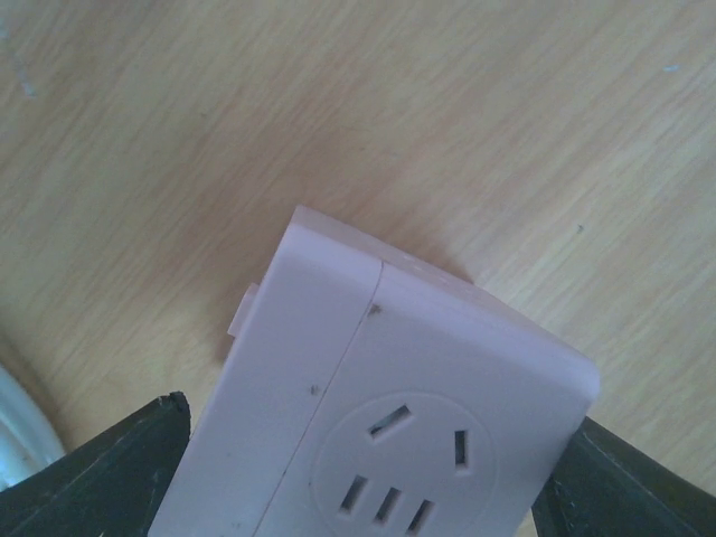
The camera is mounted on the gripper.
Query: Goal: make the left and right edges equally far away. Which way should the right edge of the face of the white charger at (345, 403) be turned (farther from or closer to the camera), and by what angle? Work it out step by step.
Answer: Normal (right, down, forward): [0.06, 0.14, -0.99]
Result: Turn it 2 deg closer to the camera
